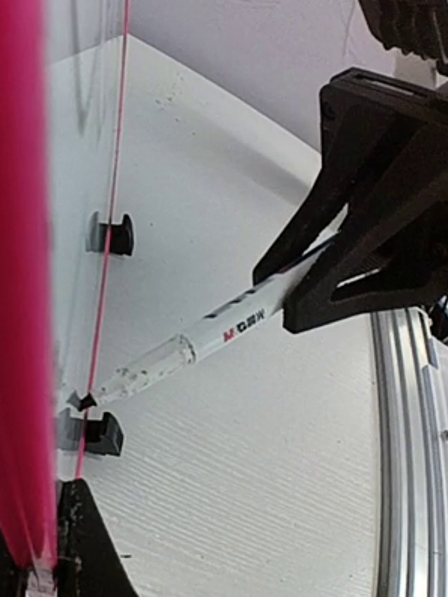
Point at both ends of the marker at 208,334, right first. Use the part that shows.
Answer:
332,251 and 80,410
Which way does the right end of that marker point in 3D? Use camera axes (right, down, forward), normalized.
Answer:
x=0.78, y=-0.48, z=0.39
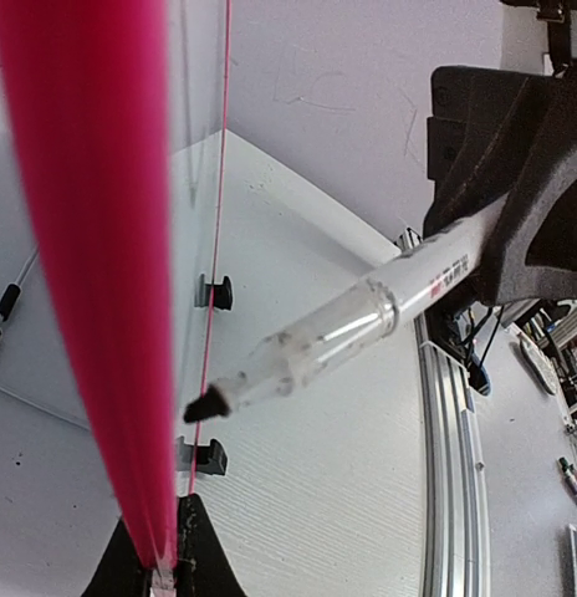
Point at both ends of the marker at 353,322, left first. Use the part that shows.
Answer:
186,423 and 510,206
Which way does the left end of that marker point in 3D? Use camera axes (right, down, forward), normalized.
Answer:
x=-0.75, y=0.40, z=-0.54
